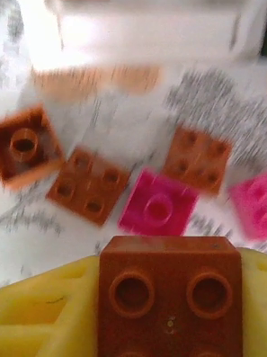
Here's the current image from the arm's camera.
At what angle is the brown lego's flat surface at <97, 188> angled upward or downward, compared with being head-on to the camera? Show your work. Normal (right, down, forward): [0.02, -0.14, -0.99]
Result: 6° up
